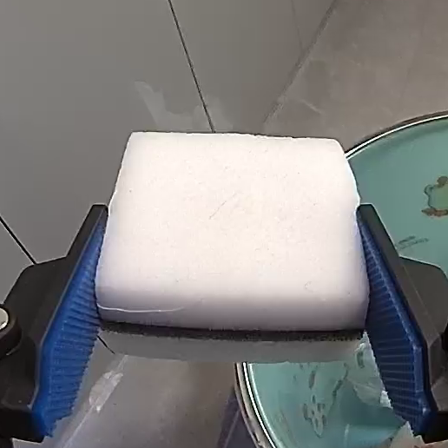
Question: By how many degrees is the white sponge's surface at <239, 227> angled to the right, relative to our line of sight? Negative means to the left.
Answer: 2

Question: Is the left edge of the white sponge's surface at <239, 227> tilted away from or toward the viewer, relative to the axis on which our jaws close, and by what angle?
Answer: 0 deg

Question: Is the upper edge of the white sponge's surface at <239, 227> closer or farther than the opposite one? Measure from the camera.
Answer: farther

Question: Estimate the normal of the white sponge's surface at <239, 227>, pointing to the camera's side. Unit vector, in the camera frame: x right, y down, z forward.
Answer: (0.01, -0.66, -0.75)

